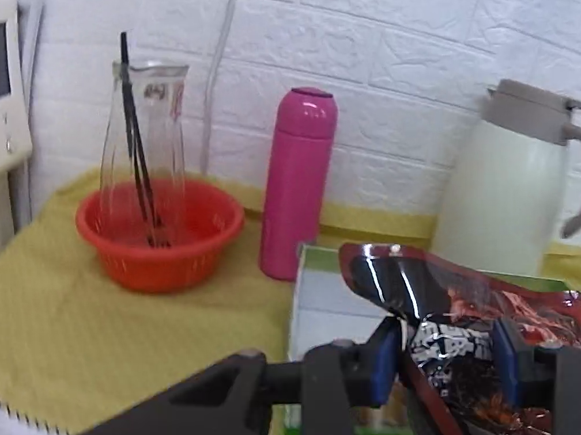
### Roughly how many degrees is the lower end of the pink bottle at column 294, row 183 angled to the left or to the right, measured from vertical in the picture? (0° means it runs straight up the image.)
12 deg to the left

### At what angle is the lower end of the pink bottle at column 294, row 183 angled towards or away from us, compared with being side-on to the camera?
18 deg away from us

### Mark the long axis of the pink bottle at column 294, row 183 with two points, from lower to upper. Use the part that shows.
column 277, row 279 and column 317, row 89

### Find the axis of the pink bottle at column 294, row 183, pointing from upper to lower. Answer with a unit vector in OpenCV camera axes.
(-0.18, 0.91, 0.36)

